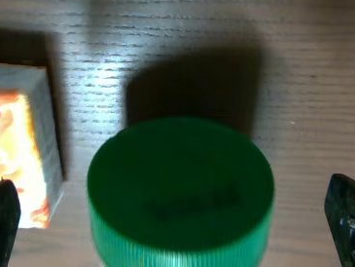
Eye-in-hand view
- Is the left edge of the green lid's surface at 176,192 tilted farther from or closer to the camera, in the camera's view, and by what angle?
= 0 degrees
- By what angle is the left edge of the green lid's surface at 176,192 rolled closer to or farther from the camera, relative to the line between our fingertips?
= 1 degree farther
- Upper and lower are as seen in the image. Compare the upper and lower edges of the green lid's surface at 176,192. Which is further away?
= upper
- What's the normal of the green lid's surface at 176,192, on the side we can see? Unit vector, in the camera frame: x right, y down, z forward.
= x=0.01, y=-0.77, z=-0.64
